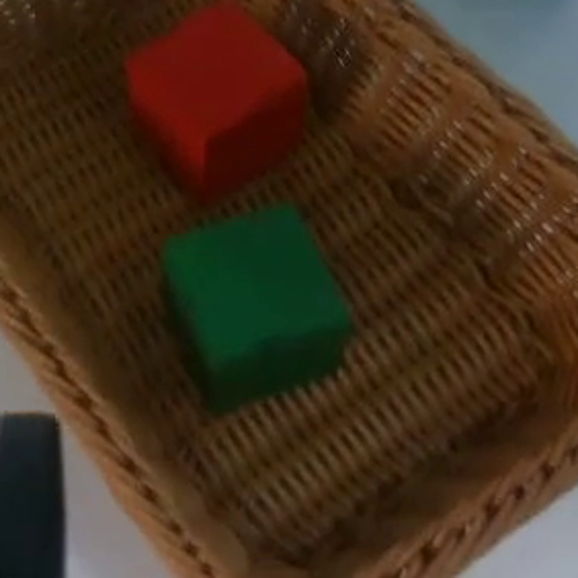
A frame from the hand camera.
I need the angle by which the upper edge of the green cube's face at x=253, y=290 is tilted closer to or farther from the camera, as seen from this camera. 26° farther from the camera
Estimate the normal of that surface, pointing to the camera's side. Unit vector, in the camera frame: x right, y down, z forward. x=0.08, y=-0.43, z=-0.90
